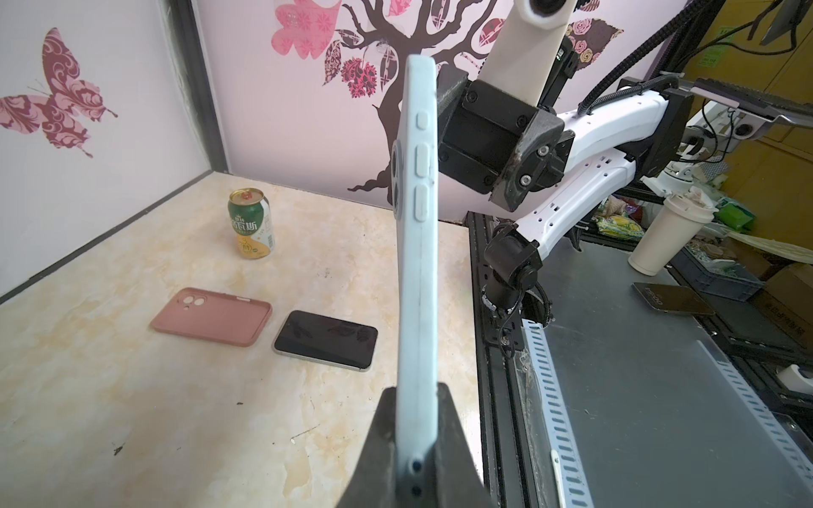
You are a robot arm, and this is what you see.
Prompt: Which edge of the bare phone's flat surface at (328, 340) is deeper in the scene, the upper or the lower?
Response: The upper edge.

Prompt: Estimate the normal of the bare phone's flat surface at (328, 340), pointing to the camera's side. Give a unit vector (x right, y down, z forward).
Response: (0.16, -0.76, -0.63)

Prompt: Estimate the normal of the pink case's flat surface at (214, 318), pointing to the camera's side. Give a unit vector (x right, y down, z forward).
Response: (0.15, -0.77, -0.62)

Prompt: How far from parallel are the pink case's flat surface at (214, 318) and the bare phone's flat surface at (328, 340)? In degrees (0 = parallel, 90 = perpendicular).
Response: 1°.

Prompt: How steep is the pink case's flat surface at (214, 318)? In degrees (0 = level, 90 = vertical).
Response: 0°.

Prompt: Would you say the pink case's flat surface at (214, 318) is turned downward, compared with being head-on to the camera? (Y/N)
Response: N

